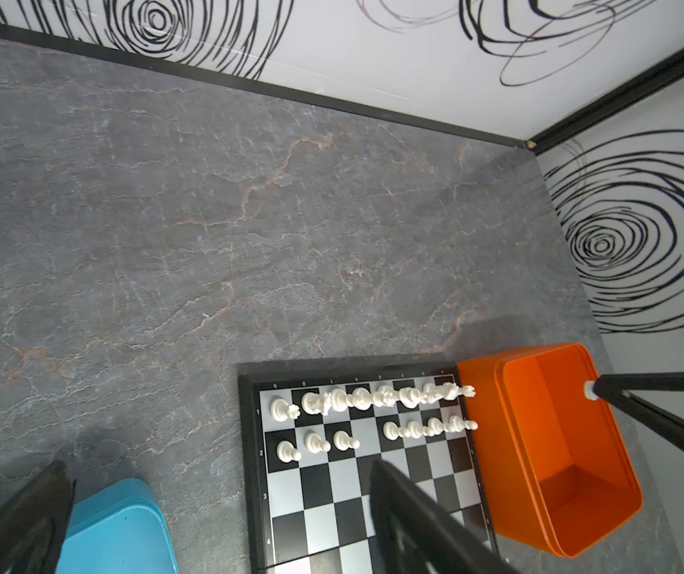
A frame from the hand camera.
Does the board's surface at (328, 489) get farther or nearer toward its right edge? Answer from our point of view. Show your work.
Normal (right, down, forward): (0.63, -0.27, -0.73)
Result: farther
